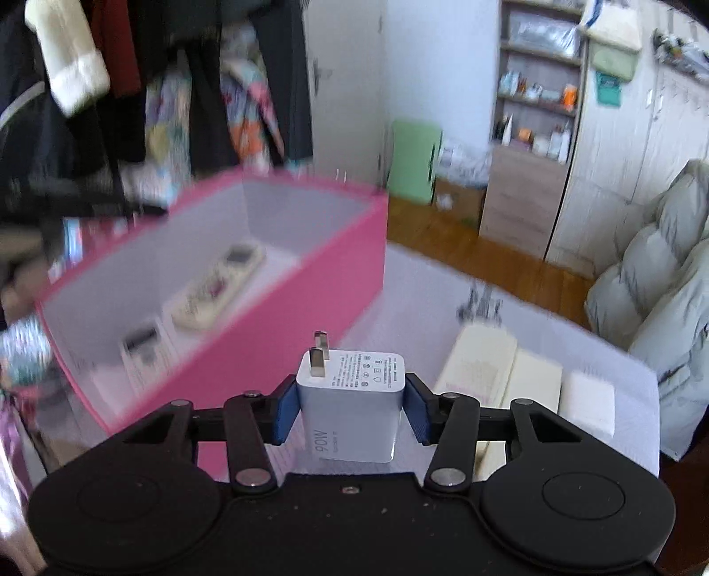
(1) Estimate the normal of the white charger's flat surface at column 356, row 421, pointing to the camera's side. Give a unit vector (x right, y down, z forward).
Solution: [-0.04, 0.39, -0.92]
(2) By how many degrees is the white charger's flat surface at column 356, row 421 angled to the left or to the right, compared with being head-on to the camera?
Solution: 3 deg to the left
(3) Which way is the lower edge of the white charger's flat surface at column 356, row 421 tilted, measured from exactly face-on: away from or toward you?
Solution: away from me
